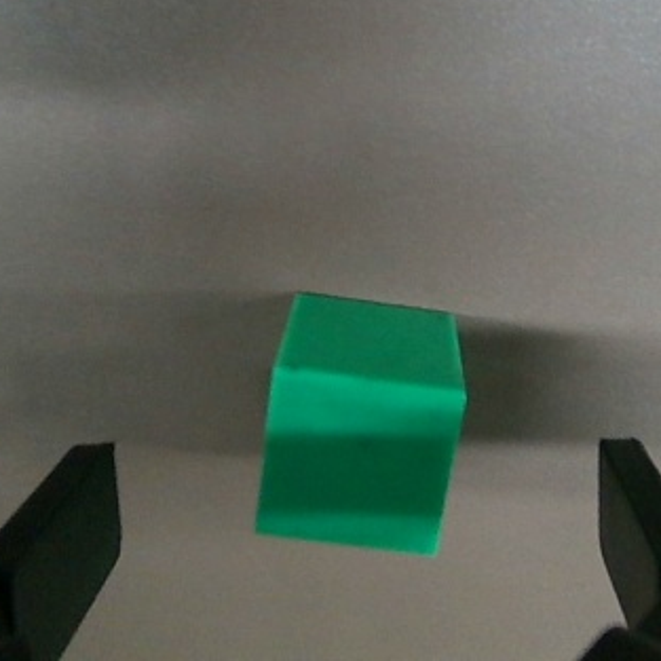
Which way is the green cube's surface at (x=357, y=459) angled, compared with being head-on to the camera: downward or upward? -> down
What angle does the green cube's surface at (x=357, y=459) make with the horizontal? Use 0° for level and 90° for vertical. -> 2°
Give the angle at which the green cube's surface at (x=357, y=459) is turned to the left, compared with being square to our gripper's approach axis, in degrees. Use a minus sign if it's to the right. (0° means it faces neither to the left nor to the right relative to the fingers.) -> 1
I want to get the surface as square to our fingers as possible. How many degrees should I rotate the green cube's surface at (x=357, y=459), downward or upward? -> turn it up by 5°
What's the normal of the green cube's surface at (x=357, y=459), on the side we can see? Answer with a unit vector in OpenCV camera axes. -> (-0.09, 0.41, -0.91)
